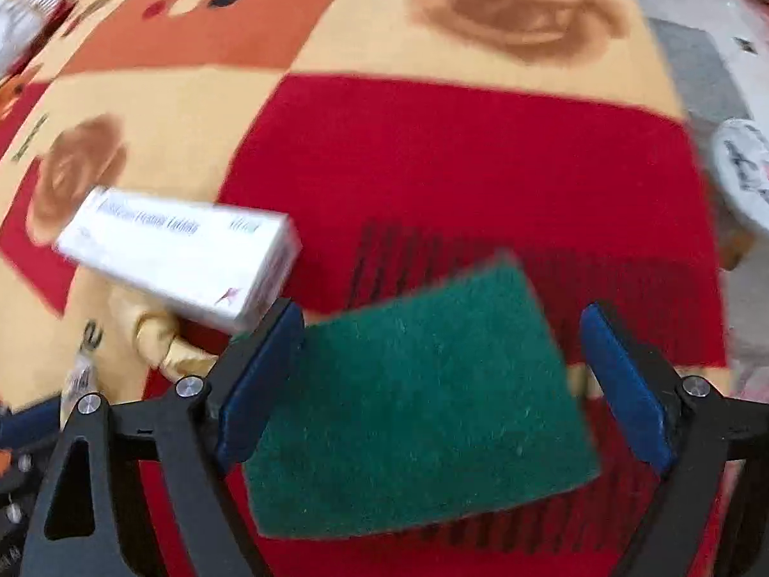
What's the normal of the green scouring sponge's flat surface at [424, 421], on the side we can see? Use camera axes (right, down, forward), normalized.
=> [-0.22, -0.34, -0.92]
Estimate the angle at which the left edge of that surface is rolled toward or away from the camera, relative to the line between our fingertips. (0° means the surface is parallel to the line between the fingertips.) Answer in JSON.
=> {"direction": "away", "degrees": 6}
